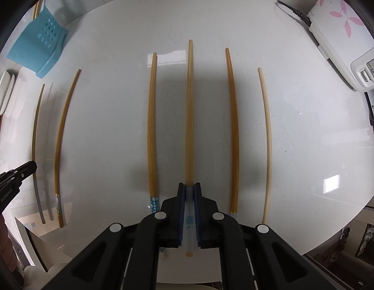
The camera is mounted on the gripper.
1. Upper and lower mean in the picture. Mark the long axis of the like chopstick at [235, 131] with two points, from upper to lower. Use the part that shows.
[226, 48] and [232, 215]
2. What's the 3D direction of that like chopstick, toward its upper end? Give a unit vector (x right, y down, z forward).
[0.01, -0.99, 0.10]
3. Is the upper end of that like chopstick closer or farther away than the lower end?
farther away
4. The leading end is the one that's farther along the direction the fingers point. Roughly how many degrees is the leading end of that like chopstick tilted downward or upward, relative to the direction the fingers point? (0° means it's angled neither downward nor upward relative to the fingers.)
72° upward
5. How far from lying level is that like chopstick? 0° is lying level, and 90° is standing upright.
0°
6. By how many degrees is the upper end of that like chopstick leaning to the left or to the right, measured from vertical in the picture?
2° to the left
